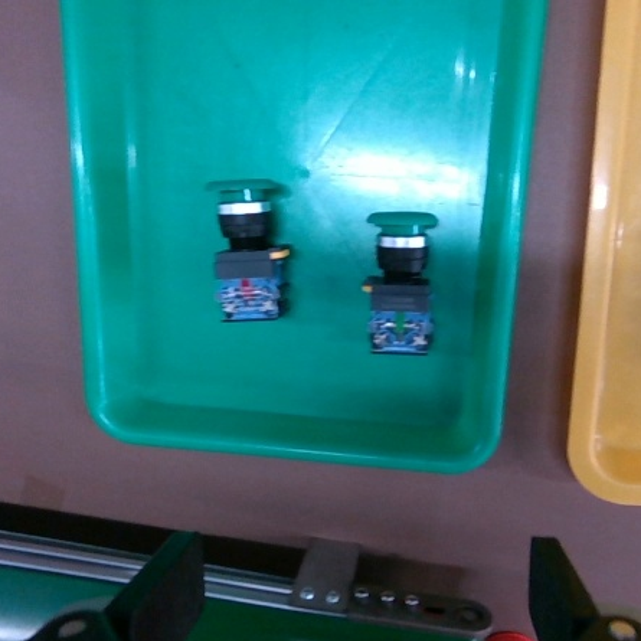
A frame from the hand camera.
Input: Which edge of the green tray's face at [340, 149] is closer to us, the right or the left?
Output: Right
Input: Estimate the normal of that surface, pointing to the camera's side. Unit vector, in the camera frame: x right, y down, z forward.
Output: [-0.22, 0.17, -0.96]
